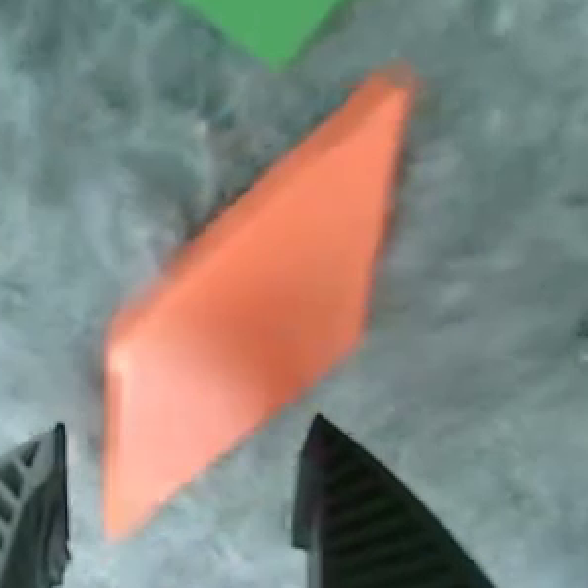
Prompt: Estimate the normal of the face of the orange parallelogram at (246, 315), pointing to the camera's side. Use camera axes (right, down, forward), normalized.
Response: [0.28, 0.39, -0.88]

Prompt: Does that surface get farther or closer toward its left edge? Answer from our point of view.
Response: closer

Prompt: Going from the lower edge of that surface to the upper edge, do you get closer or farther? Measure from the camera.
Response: closer

